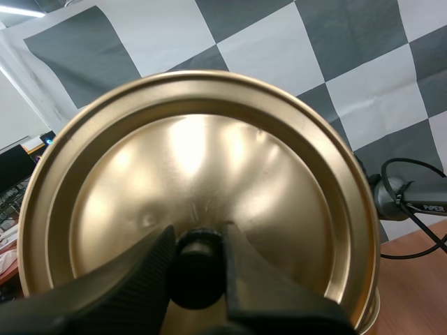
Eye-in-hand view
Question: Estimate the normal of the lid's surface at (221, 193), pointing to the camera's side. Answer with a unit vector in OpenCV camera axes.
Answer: x=0.01, y=-0.03, z=-1.00

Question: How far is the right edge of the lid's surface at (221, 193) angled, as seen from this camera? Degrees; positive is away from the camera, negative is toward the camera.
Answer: 0

